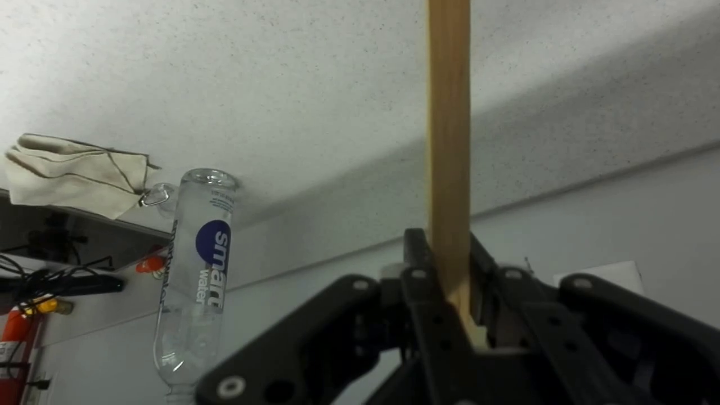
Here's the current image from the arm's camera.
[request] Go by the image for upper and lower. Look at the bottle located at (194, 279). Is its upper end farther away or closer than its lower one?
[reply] farther away
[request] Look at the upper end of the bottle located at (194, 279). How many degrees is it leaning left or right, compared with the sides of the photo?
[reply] right by 8 deg
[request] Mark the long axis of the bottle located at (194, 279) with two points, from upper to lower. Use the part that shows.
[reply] (211, 168) and (176, 404)
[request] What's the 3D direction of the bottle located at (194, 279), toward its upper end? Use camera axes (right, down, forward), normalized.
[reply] [-0.02, -0.91, 0.41]
